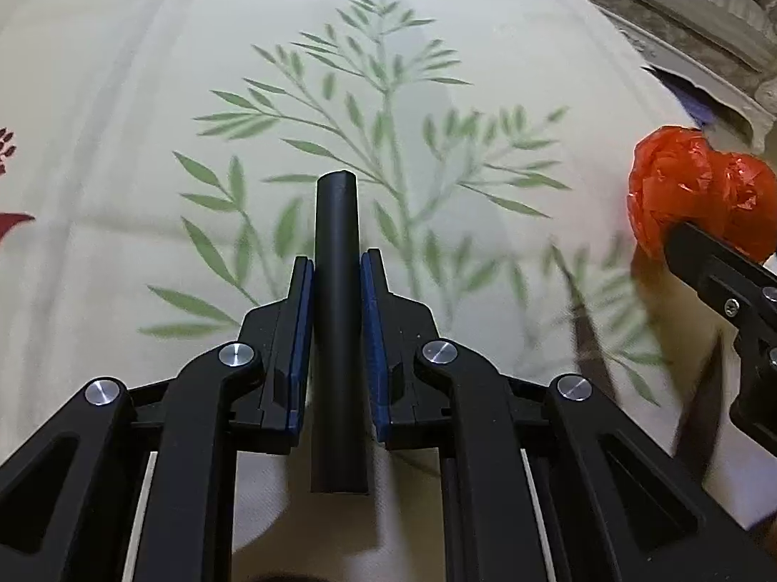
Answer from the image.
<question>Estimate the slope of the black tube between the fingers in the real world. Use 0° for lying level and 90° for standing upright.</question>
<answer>0°</answer>
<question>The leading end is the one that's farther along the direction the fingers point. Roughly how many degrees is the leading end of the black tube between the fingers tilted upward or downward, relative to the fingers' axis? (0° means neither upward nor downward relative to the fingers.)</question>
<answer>34° up</answer>
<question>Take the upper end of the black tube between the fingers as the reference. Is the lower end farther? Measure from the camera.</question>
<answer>no</answer>
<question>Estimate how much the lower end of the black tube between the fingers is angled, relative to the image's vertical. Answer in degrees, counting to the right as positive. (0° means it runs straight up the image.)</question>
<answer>0</answer>
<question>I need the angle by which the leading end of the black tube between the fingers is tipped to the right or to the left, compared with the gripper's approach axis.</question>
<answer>0°</answer>
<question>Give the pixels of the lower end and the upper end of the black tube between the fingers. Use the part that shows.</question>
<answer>(339, 493) and (337, 171)</answer>
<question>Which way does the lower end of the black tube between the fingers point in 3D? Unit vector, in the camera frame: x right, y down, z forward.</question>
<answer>(0.07, 0.92, -0.40)</answer>
